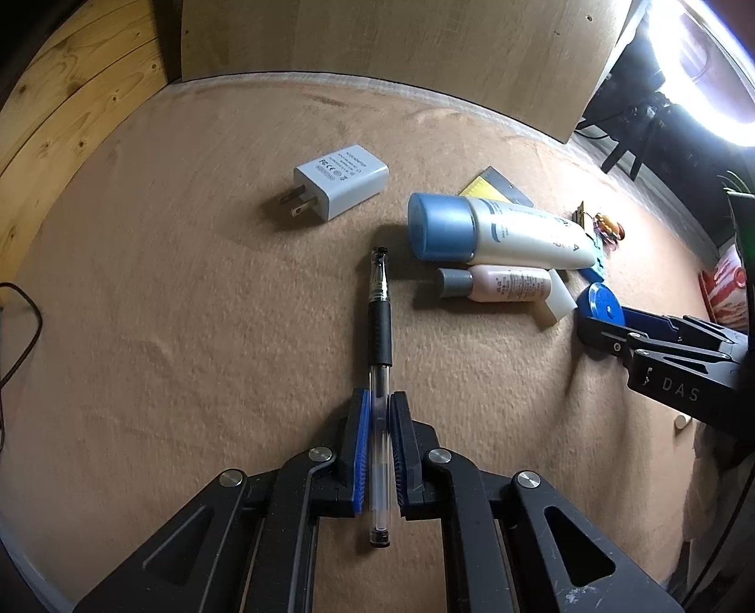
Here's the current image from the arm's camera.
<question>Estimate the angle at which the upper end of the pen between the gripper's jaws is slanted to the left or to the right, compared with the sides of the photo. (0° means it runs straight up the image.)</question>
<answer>0°</answer>
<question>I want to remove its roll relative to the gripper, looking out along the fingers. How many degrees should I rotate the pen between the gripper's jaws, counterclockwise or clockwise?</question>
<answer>0°</answer>
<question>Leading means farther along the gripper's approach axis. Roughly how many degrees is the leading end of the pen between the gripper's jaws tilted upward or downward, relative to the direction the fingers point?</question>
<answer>54° upward</answer>
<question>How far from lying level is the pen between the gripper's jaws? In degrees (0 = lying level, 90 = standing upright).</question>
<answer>1°</answer>
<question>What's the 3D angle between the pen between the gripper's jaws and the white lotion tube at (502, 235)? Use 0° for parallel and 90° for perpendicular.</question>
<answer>85°</answer>
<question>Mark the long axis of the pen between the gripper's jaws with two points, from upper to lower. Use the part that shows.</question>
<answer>(379, 247) and (380, 547)</answer>
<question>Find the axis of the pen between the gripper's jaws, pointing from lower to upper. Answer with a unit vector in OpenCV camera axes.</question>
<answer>(0.00, -0.92, 0.40)</answer>
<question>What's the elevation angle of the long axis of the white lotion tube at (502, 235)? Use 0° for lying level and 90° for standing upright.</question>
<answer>1°</answer>
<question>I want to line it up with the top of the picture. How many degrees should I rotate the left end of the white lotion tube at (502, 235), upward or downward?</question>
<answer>Turn it 7° downward</answer>
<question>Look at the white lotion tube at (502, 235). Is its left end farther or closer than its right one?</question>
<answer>Closer</answer>
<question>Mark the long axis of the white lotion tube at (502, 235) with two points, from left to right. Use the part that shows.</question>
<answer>(406, 227) and (596, 251)</answer>
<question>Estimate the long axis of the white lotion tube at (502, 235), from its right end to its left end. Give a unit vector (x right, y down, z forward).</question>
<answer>(-0.98, 0.03, -0.18)</answer>
